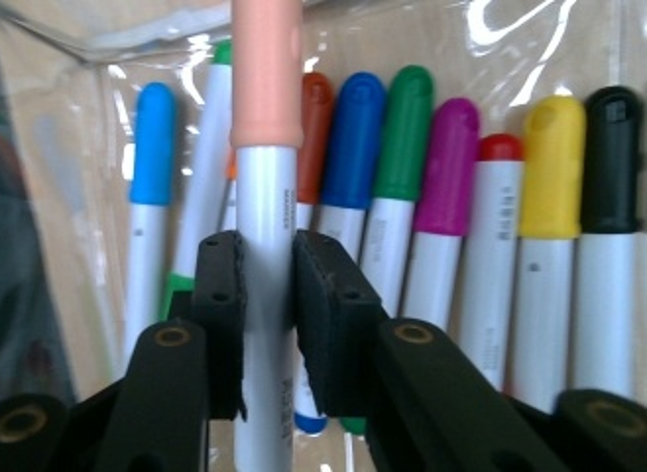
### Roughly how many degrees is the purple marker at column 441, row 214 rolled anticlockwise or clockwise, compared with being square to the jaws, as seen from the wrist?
Clockwise by 7°.

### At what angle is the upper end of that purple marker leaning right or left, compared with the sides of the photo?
Right by 10°.

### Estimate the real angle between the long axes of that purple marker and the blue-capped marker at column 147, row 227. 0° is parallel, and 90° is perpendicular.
2°.

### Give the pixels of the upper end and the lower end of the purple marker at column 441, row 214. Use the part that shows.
column 461, row 99 and column 423, row 323

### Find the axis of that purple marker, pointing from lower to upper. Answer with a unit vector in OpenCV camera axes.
(0.14, -0.99, -0.08)

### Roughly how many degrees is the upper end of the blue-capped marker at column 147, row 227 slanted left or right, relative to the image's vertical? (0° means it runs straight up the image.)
Right by 5°.

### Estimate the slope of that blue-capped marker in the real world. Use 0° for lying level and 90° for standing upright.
1°.

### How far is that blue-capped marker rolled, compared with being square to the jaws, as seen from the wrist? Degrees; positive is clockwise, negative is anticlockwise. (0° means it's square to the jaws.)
6

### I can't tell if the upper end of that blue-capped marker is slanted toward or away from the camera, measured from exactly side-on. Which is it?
Toward the camera.

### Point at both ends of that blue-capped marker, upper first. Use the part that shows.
column 159, row 83 and column 136, row 371

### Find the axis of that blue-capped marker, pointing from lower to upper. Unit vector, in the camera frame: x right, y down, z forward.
(0.13, -0.98, -0.11)

